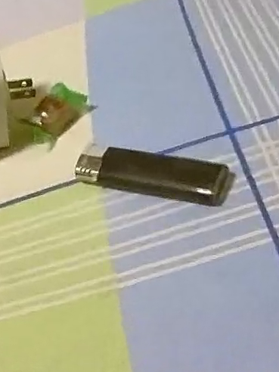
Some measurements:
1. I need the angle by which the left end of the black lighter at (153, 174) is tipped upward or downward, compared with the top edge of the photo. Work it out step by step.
Ends: left (76, 160); right (231, 187)
Result: 10 deg upward
